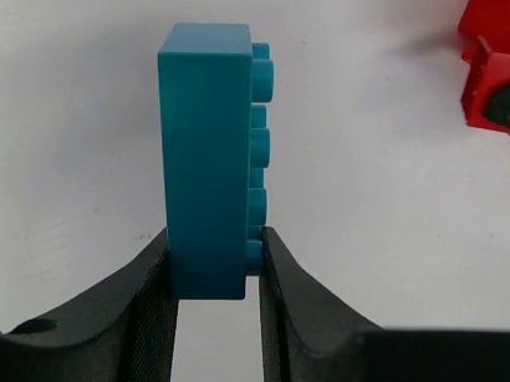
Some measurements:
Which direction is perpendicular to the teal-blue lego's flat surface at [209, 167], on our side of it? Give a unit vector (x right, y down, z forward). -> [0.07, 0.48, -0.88]
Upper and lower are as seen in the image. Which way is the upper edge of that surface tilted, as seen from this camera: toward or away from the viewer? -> Toward
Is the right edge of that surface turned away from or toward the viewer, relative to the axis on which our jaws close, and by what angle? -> 3 degrees away
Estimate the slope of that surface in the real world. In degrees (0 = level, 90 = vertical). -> 25 degrees
